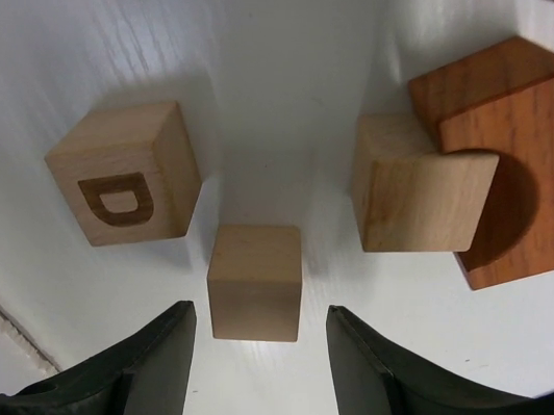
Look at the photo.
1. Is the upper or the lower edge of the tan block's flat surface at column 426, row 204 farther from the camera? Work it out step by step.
Normal (right, down, forward): [-0.03, 0.54, -0.84]
Result: lower
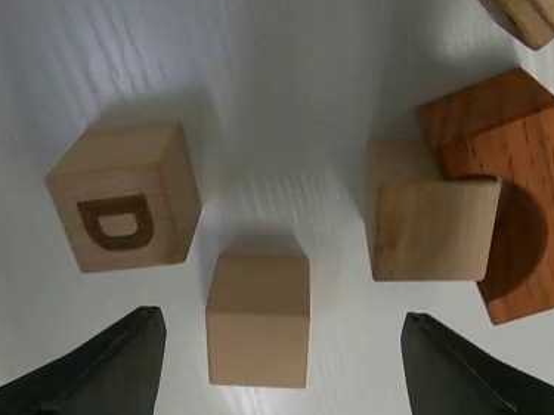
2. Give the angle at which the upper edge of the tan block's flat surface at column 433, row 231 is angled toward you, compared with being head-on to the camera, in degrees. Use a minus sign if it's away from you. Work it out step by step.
Normal (right, down, forward): [-0.06, 0.47, -0.88]
Result: 31
